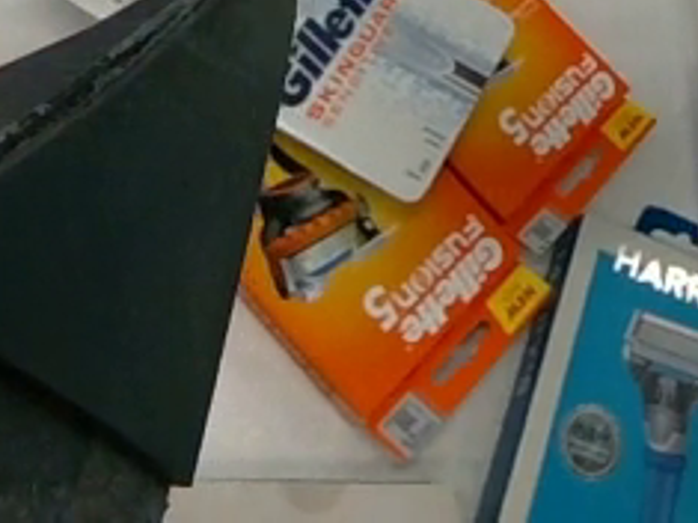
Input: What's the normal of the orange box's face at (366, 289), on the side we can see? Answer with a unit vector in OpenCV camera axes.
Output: x=0.21, y=-0.24, z=-0.95
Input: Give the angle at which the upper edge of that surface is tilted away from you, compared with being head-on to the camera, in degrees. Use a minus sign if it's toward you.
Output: 13
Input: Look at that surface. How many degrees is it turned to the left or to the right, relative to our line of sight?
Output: 13° right.
